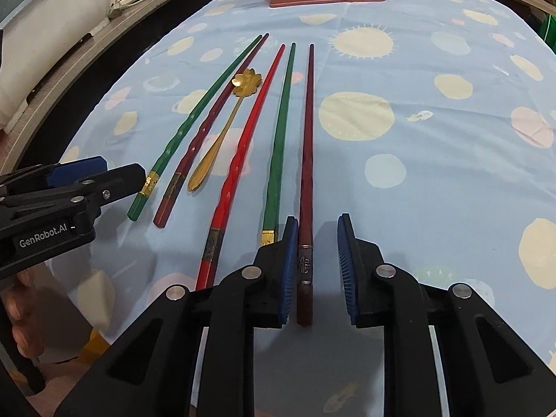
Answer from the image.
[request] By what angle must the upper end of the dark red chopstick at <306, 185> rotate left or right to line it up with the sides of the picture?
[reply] Turn it 2 degrees left
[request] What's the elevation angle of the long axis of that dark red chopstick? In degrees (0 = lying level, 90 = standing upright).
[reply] 1 degree
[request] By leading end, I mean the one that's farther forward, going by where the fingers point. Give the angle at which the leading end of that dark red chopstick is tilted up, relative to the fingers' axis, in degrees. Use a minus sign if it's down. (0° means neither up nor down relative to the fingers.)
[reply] 39
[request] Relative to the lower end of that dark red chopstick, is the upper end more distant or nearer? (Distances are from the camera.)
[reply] More distant
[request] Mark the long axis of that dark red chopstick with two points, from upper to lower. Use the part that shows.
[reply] <311, 44> and <304, 326>
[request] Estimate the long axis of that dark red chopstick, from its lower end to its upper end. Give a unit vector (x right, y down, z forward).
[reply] x=0.08, y=-0.90, z=0.43
